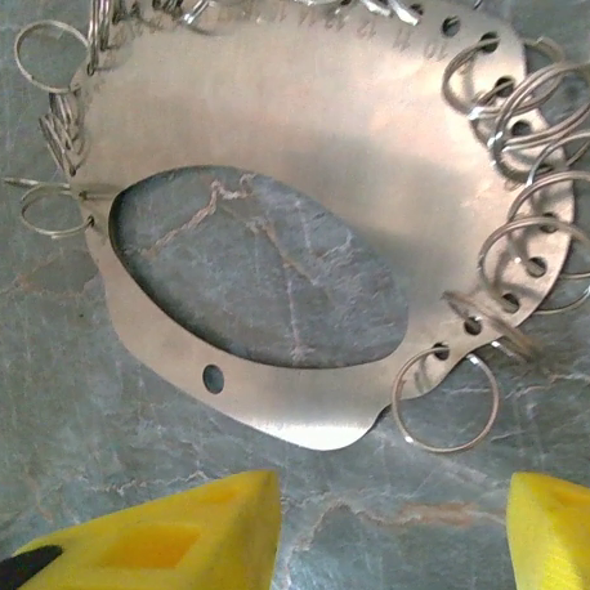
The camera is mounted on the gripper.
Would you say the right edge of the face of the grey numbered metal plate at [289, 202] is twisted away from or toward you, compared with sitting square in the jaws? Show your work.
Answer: Normal (right, down, forward): (-0.66, 0.11, -0.75)
Line between the fingertips: (0.98, 0.00, -0.19)
Result: Toward.
